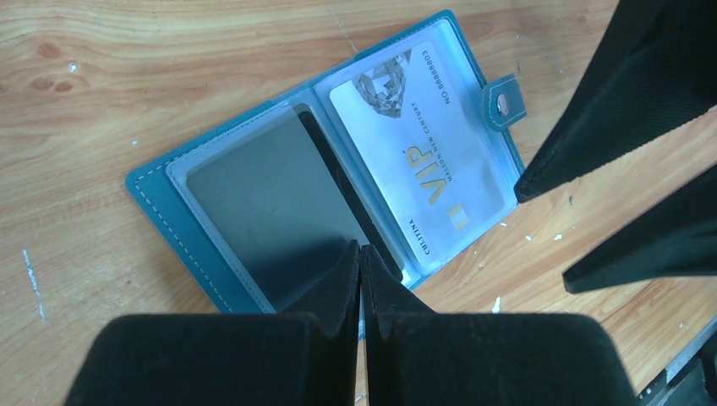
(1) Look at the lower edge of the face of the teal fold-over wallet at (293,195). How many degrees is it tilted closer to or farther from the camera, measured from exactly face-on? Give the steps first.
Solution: Normal (right, down, forward): x=0.36, y=-0.01, z=-0.93
Result: 2° closer.
